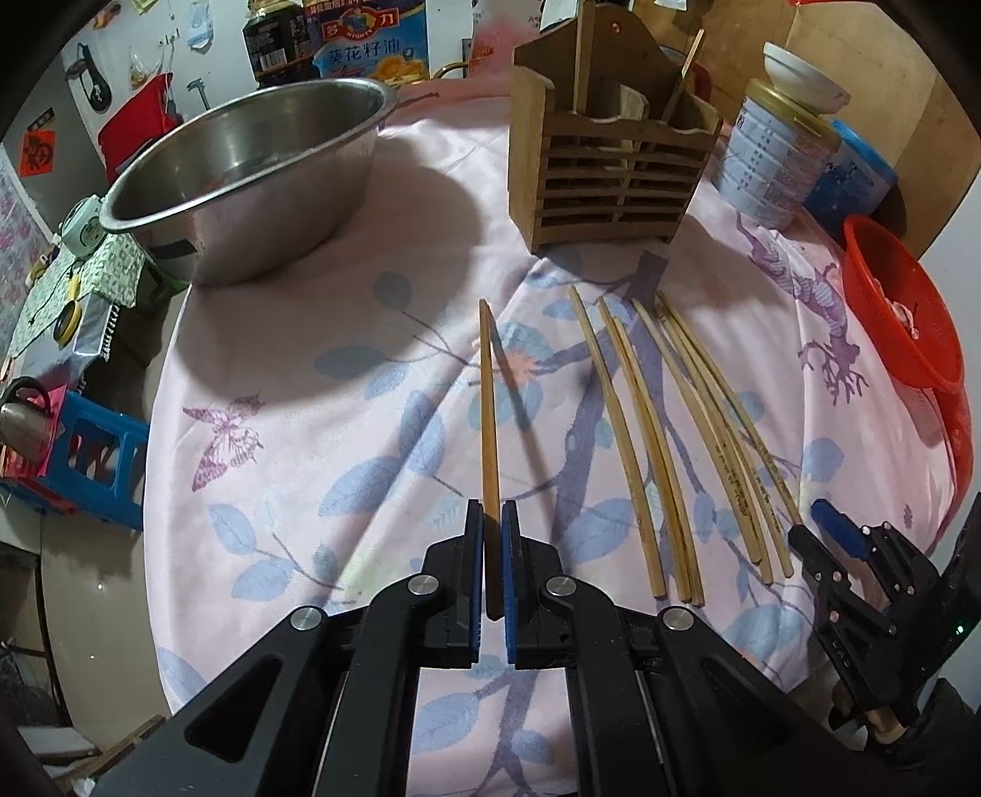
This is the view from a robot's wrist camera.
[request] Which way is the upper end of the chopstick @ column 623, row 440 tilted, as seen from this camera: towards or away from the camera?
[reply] away from the camera
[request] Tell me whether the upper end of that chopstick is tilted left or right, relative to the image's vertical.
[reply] left
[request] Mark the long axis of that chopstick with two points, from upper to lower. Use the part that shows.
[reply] column 571, row 285 and column 660, row 597
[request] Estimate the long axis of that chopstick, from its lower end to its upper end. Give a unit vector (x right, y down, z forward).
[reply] x=-0.17, y=-0.89, z=0.42
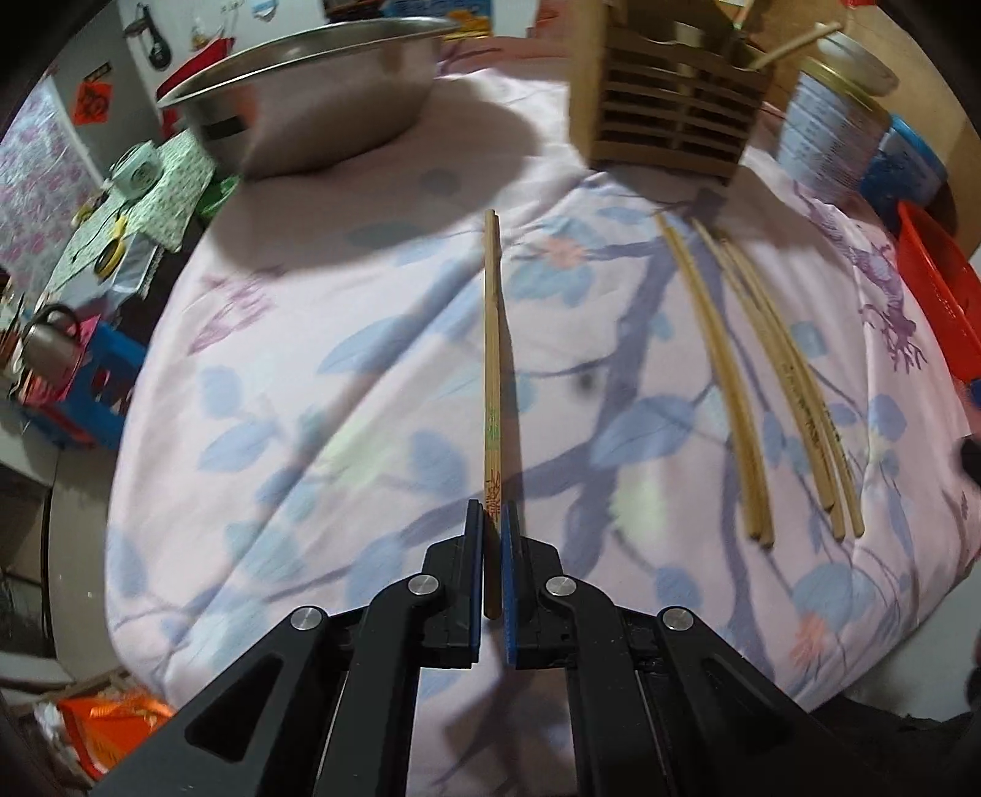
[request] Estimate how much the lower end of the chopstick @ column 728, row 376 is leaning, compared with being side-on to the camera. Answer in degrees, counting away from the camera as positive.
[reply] -29
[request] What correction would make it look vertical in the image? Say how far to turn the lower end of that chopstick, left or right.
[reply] turn it 16 deg left
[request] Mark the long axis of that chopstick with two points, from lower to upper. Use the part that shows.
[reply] column 761, row 548 and column 662, row 213
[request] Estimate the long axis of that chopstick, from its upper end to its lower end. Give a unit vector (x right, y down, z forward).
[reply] x=0.01, y=0.90, z=-0.44
